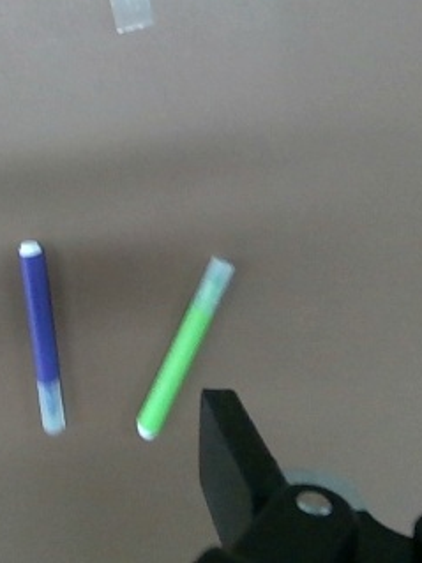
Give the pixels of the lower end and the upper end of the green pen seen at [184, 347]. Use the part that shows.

[142, 437] and [224, 260]

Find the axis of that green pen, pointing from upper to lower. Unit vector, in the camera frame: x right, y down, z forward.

[-0.42, 0.88, 0.23]

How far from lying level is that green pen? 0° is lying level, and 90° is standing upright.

0 deg.

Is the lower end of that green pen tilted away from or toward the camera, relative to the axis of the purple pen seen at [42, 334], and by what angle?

Toward the camera by 7 deg.

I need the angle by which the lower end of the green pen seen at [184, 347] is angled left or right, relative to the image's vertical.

Left by 25 deg.

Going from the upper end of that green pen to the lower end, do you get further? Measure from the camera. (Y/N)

Y

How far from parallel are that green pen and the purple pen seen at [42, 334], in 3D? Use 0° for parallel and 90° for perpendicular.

28 deg.

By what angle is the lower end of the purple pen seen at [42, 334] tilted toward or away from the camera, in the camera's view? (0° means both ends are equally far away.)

Away from the camera by 24 deg.

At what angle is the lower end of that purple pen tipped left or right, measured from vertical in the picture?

Right by 7 deg.

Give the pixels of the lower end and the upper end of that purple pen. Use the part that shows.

[54, 434] and [31, 240]

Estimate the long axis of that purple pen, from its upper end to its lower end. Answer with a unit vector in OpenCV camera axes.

[0.05, 0.93, 0.35]

